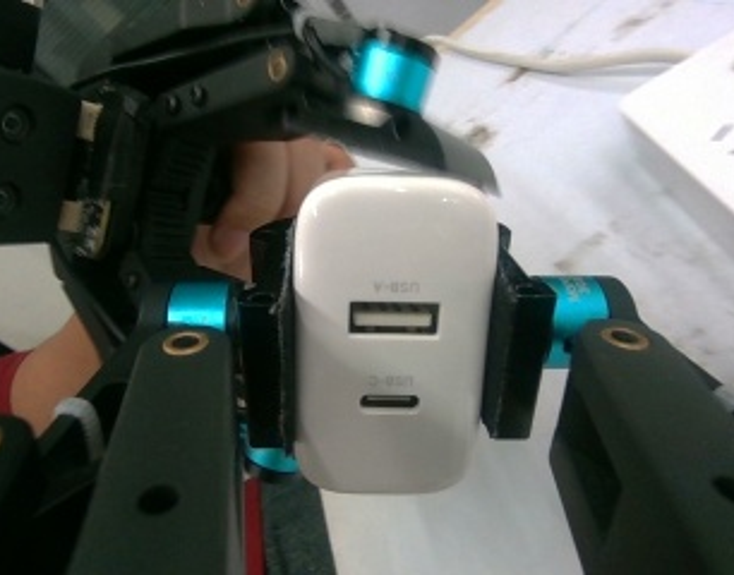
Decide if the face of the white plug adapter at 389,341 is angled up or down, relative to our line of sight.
Down
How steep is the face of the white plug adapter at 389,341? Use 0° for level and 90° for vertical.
68°
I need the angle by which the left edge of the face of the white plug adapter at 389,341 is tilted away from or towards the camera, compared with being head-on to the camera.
6° towards the camera
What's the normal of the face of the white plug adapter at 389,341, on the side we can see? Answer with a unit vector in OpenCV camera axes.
[0.05, 0.21, -0.98]
